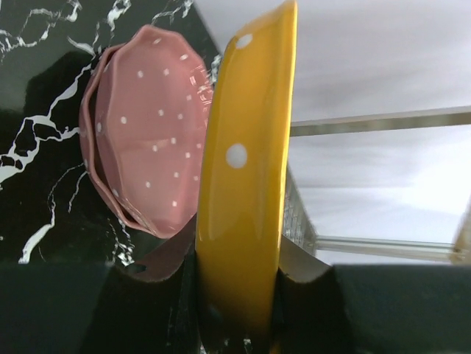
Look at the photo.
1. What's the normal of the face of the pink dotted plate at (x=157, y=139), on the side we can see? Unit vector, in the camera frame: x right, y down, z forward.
(0.94, -0.02, -0.35)
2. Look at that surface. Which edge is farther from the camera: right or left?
The right edge
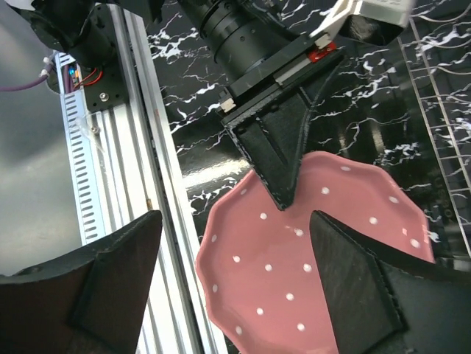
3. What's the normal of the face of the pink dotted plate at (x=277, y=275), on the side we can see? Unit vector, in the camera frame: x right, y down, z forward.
(-0.15, -0.19, -0.97)
